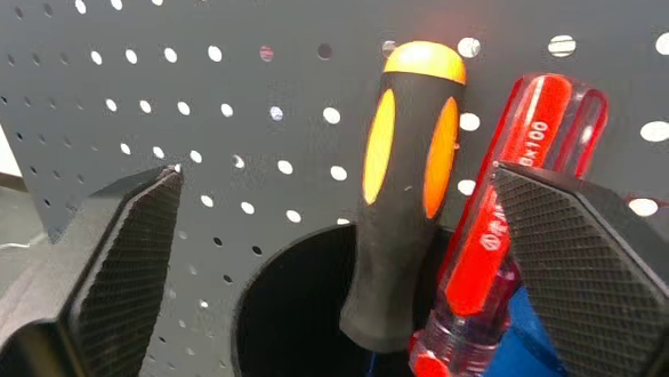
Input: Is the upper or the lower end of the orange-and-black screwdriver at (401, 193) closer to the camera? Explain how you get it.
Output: Ends: upper (430, 42); lower (369, 350)
Axis, lower to upper (right, down, forward): [0.18, -0.97, -0.18]
Result: Upper.
